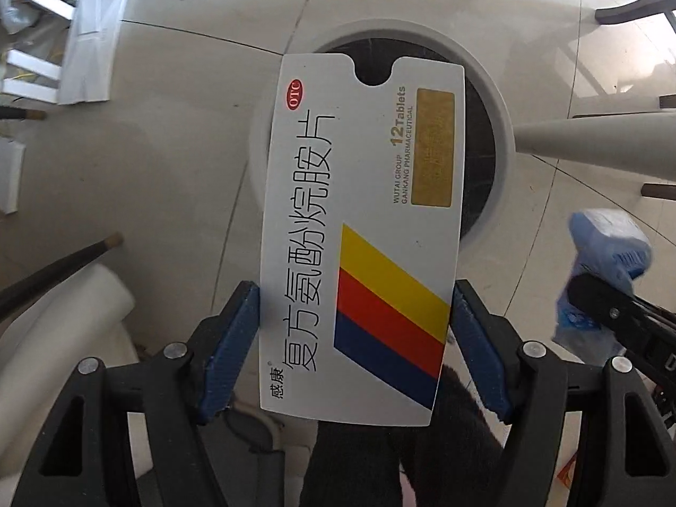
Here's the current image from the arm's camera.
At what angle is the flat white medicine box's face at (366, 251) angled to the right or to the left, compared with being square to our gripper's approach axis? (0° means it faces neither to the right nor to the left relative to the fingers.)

6° to the left

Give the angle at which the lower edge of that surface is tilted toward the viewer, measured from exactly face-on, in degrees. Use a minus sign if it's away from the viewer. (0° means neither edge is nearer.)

-7

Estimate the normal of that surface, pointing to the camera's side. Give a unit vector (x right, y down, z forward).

[-0.13, 0.12, -0.98]

